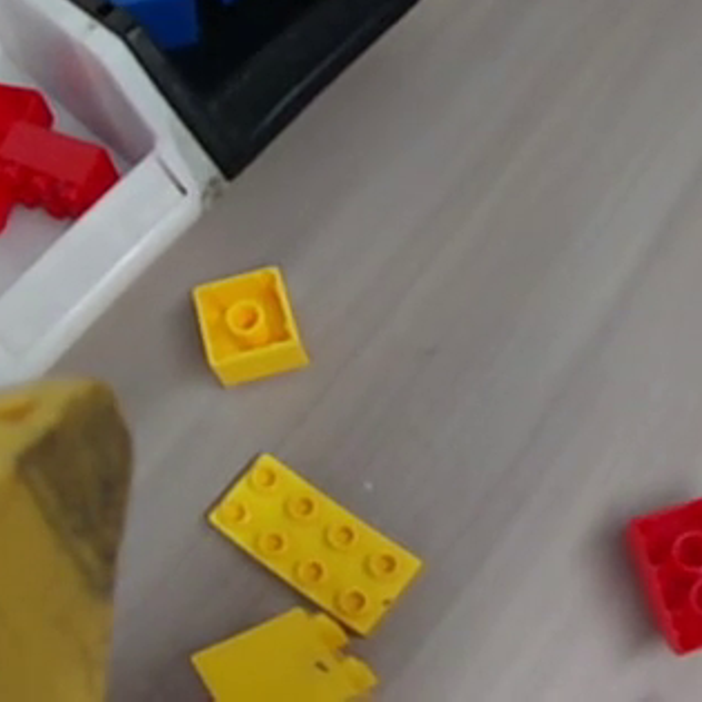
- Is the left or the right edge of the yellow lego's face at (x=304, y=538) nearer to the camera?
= The right edge.
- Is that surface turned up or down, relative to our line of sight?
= Up.
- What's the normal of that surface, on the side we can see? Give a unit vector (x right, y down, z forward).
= (-0.13, -0.43, -0.90)
